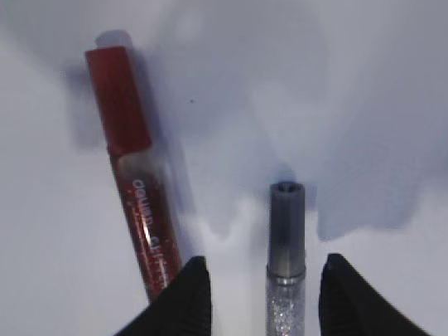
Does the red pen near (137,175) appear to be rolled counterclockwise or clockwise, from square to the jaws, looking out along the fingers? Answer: counterclockwise
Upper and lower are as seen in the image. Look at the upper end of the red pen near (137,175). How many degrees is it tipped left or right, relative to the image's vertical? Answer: left by 15°
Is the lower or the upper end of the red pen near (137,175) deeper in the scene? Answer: lower
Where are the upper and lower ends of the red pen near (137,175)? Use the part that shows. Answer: (103,48) and (168,295)
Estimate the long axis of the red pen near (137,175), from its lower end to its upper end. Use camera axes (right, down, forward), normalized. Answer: [-0.20, -0.96, -0.19]
